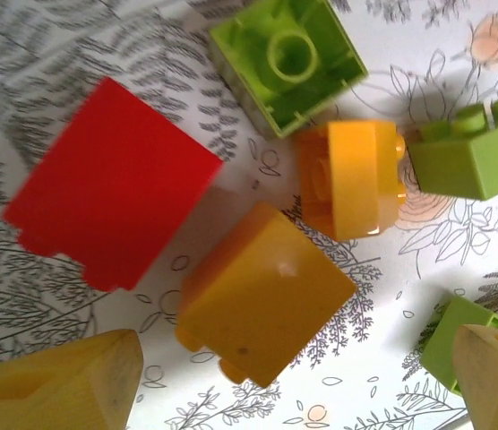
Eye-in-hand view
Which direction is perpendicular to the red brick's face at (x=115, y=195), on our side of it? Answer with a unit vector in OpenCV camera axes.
x=0.15, y=0.14, z=-0.98

